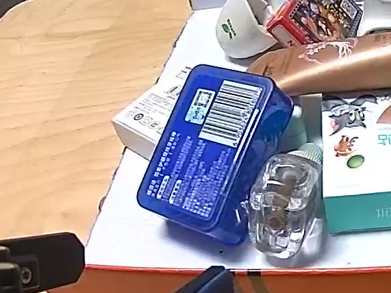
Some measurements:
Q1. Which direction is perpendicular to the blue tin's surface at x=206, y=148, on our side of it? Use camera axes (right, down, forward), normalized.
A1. [-0.44, -0.37, -0.82]

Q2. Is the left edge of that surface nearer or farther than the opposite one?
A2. Farther

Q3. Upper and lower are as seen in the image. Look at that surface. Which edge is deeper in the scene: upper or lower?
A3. Upper

